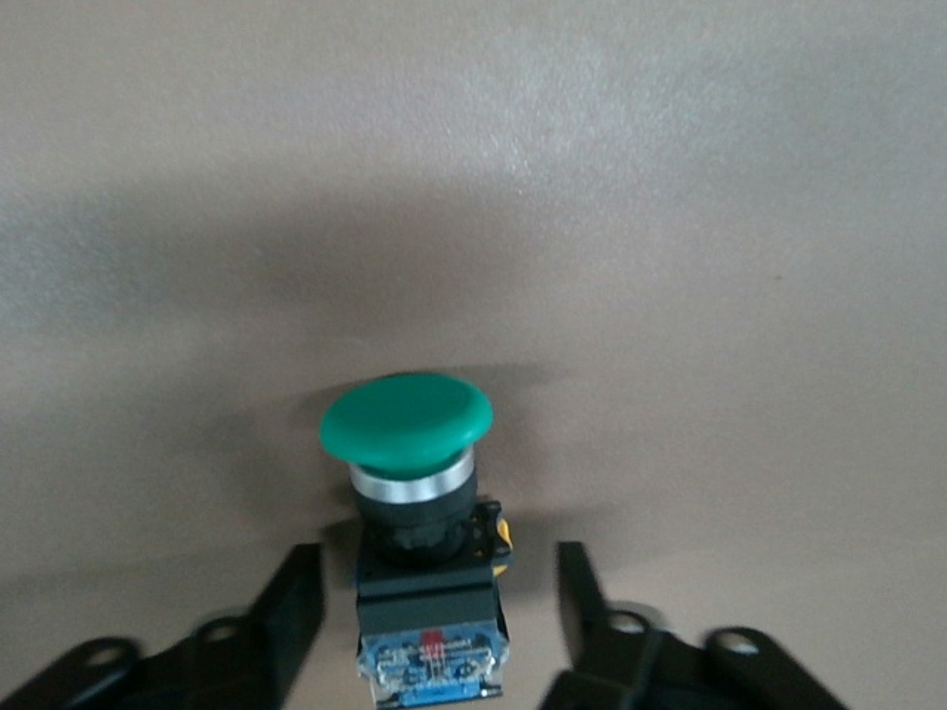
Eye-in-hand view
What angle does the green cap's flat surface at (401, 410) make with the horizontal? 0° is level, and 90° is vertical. 79°
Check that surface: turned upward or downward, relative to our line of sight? Up
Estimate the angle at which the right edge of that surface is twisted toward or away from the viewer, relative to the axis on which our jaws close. 3° toward
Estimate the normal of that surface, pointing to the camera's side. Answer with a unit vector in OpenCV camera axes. x=-0.06, y=-0.88, z=-0.46
